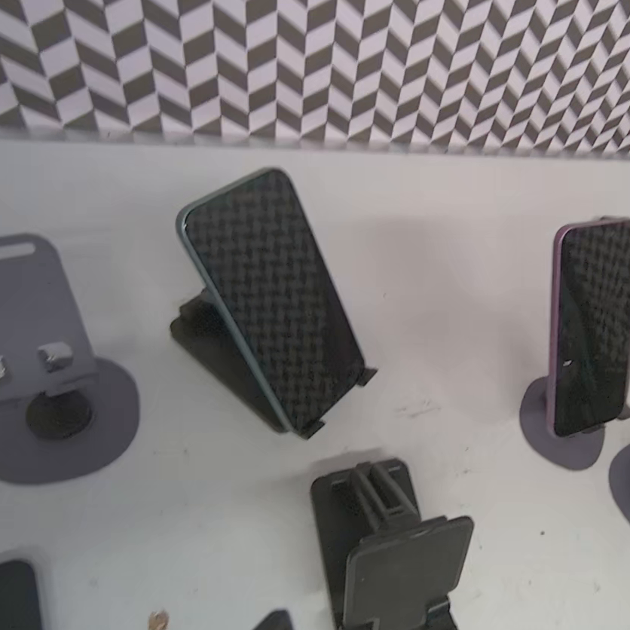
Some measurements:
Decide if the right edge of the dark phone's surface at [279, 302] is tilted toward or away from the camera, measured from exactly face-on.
Away from the camera
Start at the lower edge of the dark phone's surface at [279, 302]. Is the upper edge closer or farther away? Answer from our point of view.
Closer
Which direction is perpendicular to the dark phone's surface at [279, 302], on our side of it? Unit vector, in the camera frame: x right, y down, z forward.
x=0.62, y=0.15, z=-0.77
